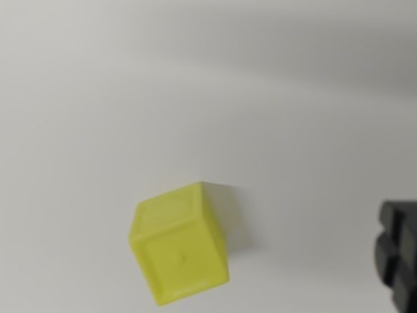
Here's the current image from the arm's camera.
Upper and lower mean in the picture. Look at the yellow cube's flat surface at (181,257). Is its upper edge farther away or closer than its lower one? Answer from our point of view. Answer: closer
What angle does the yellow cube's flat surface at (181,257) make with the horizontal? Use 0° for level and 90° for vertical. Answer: 5°
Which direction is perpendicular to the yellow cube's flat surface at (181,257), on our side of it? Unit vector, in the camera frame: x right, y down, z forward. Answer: x=0.02, y=0.43, z=-0.90
